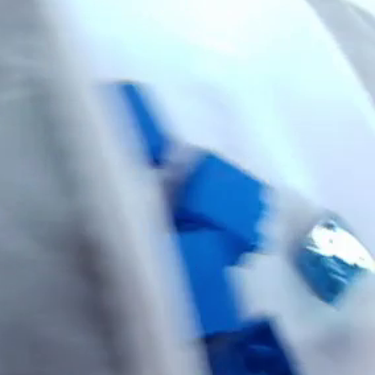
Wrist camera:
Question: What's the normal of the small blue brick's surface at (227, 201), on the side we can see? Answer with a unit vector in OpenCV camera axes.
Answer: x=0.45, y=-0.47, z=-0.76

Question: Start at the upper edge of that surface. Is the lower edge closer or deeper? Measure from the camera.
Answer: Closer.

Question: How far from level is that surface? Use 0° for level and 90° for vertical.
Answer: 2°.

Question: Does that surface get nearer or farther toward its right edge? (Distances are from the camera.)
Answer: Farther.

